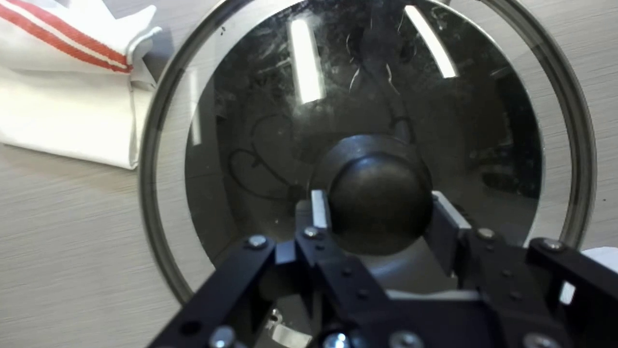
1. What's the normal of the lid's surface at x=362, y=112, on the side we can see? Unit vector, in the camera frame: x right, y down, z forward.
(-0.01, 0.09, -1.00)
